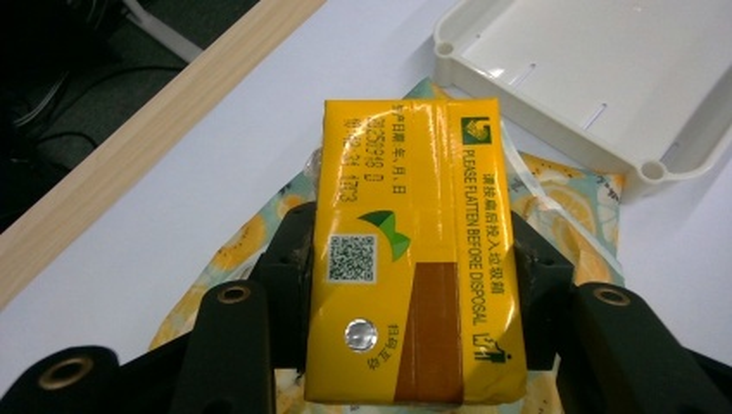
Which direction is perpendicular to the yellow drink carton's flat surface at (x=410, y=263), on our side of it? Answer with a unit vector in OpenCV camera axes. (-0.03, -0.35, -0.94)
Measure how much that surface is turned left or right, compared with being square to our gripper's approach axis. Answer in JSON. {"direction": "left", "degrees": 3}
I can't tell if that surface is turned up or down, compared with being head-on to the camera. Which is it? up
